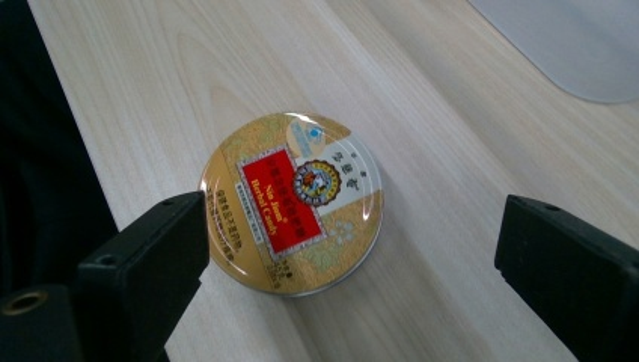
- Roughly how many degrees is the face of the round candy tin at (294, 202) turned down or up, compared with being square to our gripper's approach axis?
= 37° up
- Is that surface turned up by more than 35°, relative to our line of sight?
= no
